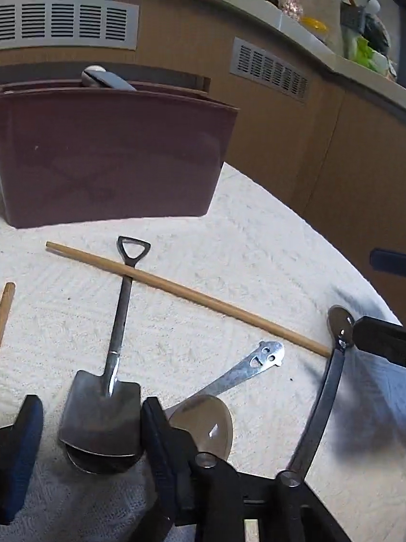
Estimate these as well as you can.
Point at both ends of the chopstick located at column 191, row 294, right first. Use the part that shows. column 330, row 354 and column 45, row 245
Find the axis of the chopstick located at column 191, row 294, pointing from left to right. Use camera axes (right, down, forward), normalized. (0.94, 0.34, 0.08)
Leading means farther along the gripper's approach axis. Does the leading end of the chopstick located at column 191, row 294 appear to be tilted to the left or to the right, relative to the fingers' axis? Left
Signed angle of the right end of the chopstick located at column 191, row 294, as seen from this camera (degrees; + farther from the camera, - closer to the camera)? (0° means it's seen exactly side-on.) 5
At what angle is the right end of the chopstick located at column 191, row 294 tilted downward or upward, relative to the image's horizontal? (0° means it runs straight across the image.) 21° down
